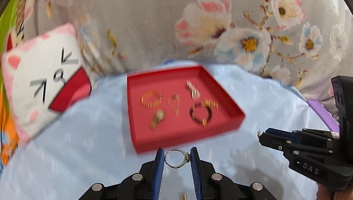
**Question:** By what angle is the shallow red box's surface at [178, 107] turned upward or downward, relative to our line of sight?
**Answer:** up by 46 degrees

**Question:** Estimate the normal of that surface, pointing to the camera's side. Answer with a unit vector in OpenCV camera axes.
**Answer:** (0.03, -0.76, -0.65)

